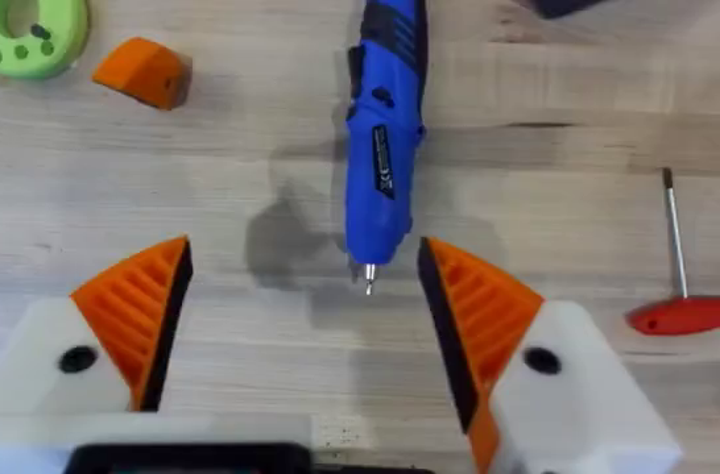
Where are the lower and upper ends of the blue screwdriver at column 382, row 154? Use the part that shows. column 368, row 294 and column 397, row 0
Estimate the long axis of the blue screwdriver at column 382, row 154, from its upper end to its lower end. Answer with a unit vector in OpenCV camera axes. (-0.10, 0.99, 0.09)
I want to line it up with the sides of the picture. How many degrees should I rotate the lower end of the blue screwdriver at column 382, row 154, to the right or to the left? turn it 6 degrees to the right
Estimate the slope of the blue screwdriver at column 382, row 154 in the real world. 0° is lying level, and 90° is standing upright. 2 degrees
